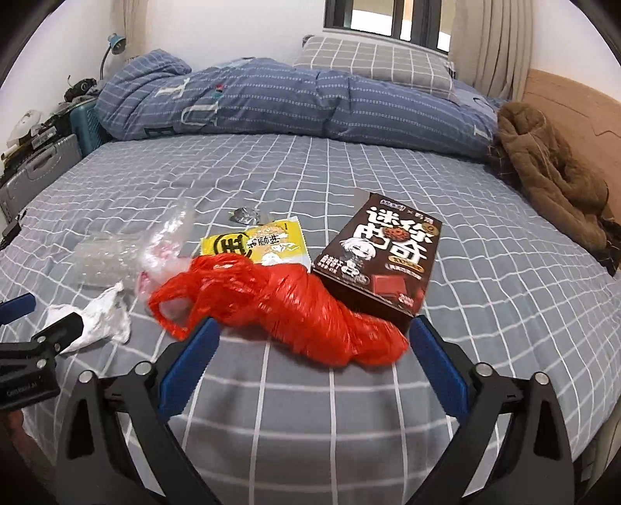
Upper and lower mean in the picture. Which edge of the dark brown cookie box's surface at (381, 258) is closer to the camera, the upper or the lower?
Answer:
Lower
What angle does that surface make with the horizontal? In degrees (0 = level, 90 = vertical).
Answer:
3°
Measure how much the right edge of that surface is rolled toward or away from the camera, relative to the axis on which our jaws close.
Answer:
4° away
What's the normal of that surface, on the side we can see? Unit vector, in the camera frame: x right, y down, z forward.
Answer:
[0.07, -0.72, -0.69]
